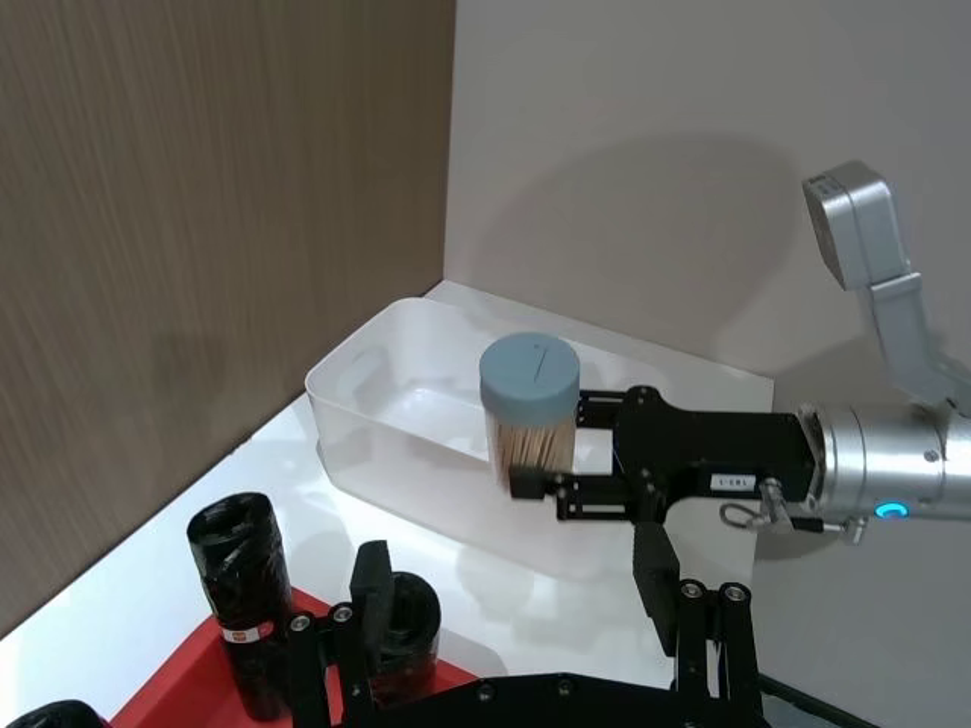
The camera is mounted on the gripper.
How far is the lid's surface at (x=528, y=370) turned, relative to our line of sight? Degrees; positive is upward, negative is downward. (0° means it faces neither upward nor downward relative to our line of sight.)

47

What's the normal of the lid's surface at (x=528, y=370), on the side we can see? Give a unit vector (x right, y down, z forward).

[-0.03, -0.74, -0.68]

